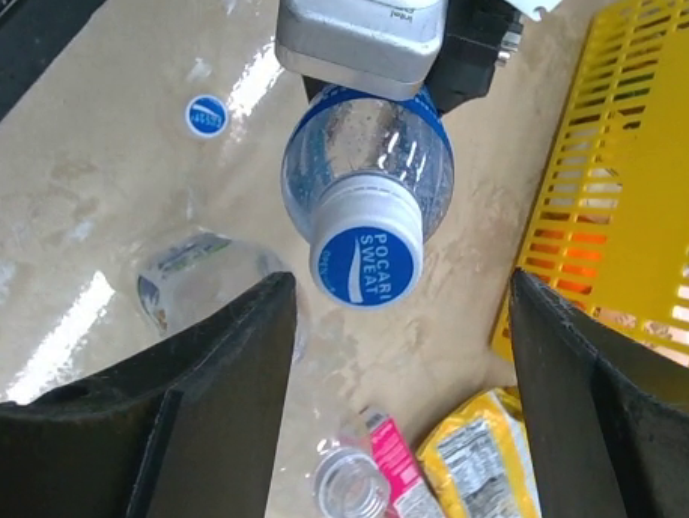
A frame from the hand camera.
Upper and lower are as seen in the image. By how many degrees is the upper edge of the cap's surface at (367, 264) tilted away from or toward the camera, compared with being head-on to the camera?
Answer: toward by 27 deg
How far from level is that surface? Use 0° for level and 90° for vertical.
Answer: 36 deg
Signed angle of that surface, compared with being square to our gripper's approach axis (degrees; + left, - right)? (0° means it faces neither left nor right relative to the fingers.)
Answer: -3
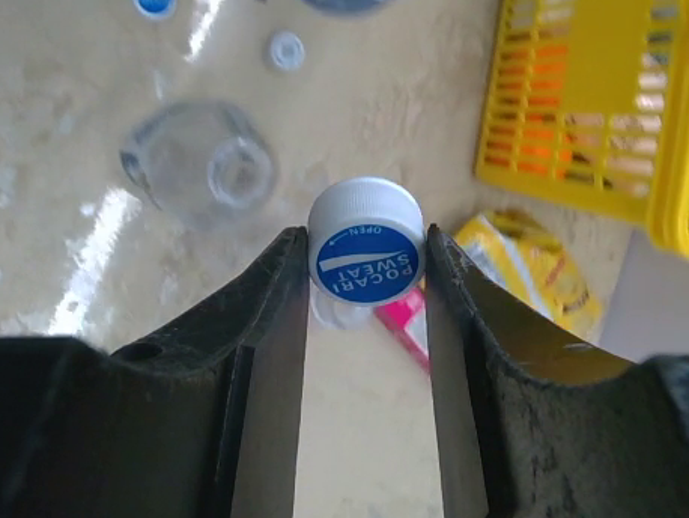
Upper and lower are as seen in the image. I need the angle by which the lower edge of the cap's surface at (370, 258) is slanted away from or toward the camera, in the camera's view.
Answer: away by 40 deg
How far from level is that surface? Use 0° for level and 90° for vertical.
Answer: 38 deg
